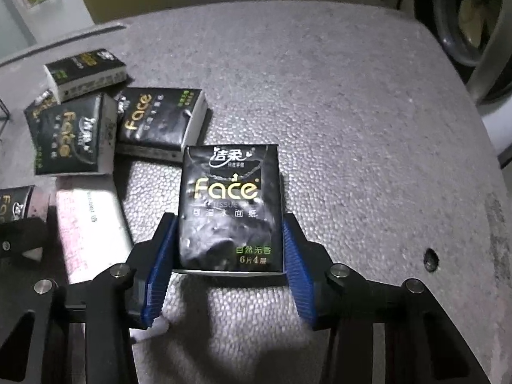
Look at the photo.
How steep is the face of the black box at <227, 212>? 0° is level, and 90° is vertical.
2 degrees
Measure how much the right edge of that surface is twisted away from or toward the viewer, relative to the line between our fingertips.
7 degrees toward the viewer
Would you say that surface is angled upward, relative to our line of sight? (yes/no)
yes
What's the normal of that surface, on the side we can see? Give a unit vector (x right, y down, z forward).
x=-0.02, y=-0.33, z=-0.95
